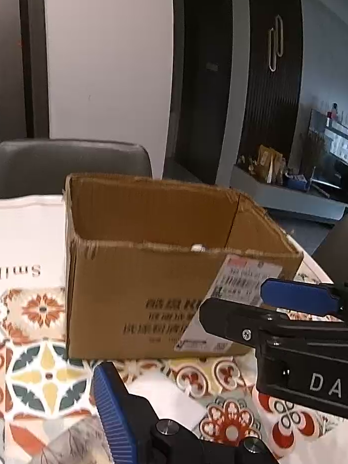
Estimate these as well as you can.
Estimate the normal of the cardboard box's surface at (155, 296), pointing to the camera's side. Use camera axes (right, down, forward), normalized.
[0.29, 0.53, -0.80]
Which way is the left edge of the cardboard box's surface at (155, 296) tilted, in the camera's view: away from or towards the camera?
Towards the camera
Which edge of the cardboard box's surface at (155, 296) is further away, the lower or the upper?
The lower edge
